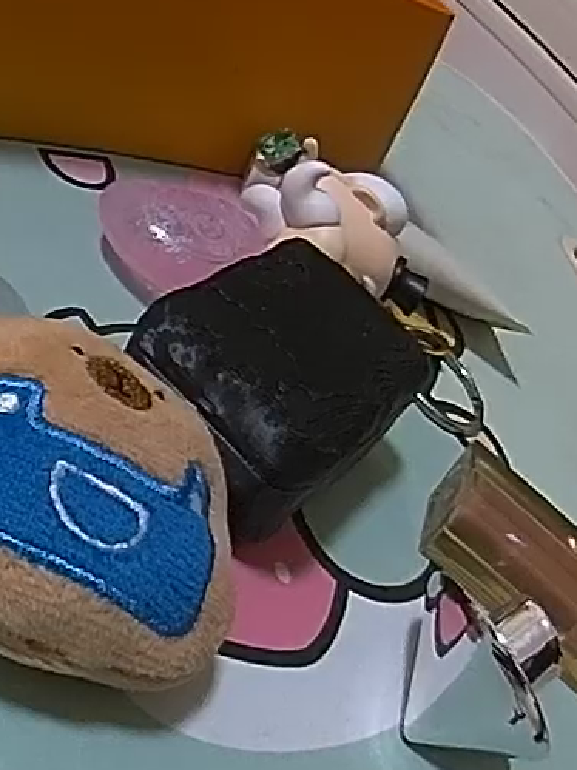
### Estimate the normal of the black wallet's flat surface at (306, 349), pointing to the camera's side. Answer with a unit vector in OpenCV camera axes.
(0.50, -0.64, -0.58)

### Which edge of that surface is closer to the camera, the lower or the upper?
the lower edge

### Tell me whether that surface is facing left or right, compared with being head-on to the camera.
right

